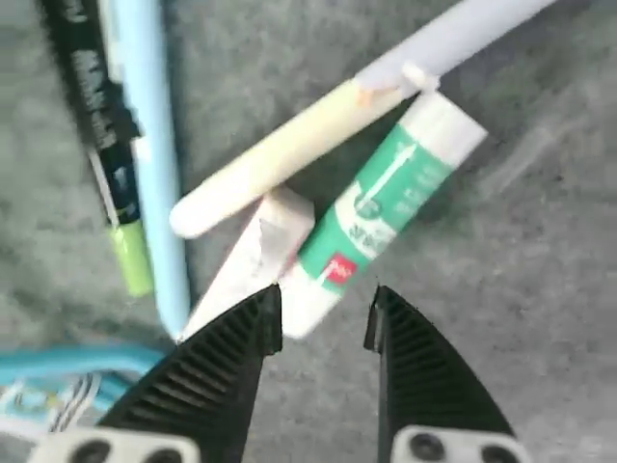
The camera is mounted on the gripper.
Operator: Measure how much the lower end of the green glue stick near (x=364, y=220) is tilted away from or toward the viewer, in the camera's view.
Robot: away from the viewer by 21 degrees
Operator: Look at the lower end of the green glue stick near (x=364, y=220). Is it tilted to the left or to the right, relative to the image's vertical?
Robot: to the left
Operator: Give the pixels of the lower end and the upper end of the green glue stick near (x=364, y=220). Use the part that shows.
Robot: (x=278, y=329) and (x=455, y=104)
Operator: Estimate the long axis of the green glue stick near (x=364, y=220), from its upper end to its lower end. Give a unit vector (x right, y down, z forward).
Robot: [-0.53, 0.74, 0.41]
